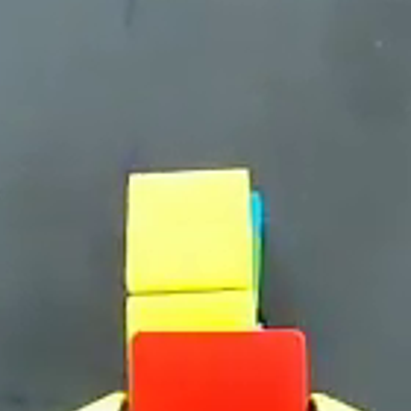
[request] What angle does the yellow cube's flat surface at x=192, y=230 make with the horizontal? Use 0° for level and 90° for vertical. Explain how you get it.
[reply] Normal (right, down, forward): [-0.06, -0.30, -0.95]
Up: [-0.08, -0.31, -0.95]
Result: 1°
